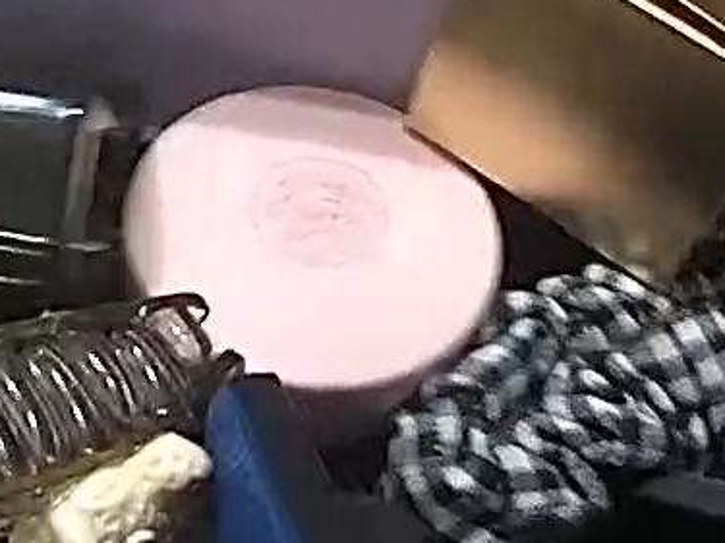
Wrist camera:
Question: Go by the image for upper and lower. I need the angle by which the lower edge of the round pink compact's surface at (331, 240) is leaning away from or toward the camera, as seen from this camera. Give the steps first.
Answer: Normal (right, down, forward): x=0.18, y=-0.56, z=-0.81
Result: 36° toward

